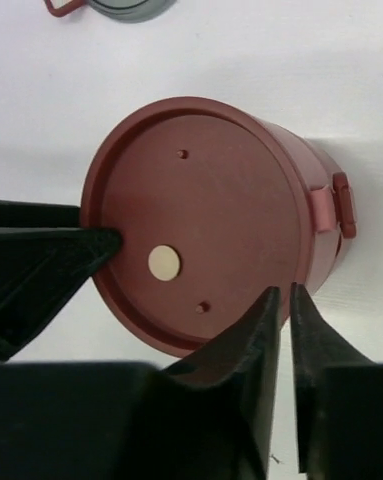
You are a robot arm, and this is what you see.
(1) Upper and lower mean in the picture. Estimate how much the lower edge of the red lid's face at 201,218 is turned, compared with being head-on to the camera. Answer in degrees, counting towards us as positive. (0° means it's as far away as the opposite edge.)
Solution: -10
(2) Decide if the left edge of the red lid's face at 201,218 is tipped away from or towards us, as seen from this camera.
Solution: Away from us.
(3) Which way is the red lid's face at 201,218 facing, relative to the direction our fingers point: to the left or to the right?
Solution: To the left.
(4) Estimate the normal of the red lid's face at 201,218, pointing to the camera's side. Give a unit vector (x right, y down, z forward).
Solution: x=-0.54, y=0.19, z=-0.82
